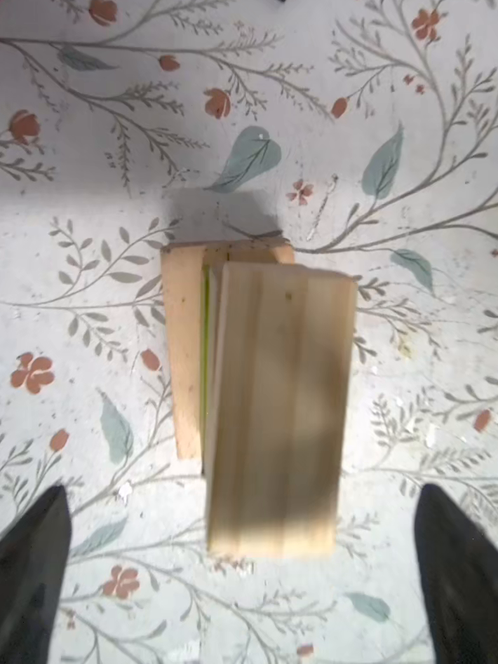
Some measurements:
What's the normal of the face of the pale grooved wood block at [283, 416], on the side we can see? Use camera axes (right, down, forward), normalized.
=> (0.14, 0.25, -0.96)
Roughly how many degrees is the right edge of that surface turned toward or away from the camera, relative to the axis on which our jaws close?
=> away by 7°
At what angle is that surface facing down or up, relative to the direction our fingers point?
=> up by 22°
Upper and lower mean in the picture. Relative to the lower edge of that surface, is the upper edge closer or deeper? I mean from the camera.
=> closer
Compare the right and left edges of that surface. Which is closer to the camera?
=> left
